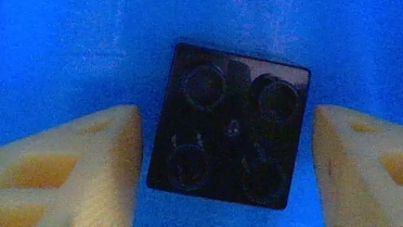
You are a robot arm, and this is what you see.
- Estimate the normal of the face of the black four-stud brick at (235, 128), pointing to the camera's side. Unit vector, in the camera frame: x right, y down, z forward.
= x=0.03, y=0.17, z=-0.98
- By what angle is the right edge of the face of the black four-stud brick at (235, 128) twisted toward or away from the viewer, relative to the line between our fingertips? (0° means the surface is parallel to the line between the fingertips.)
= Away from the viewer by 5 degrees
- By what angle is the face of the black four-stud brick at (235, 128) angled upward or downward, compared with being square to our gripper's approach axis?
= Upward by 35 degrees
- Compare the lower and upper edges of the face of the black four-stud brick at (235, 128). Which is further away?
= The lower edge
